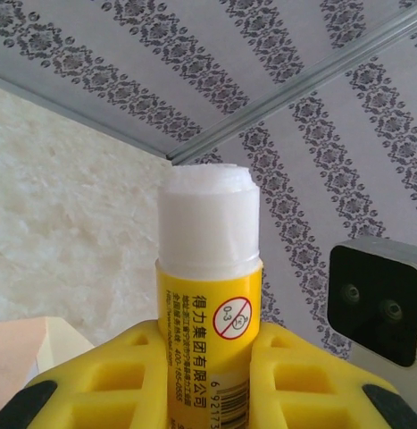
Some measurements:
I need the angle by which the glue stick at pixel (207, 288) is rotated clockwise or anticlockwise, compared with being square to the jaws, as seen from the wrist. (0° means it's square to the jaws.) 0°
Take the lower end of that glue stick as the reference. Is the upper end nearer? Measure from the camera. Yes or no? yes
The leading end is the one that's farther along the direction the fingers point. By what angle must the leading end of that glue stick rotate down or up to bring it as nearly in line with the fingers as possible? turn it down by 73°
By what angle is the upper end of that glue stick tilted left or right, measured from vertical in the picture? 0°
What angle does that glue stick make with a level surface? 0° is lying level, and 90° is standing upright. 28°
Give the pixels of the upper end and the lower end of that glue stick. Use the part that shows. (208, 164) and (207, 428)
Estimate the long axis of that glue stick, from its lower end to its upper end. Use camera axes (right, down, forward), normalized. [0.00, -0.99, -0.14]
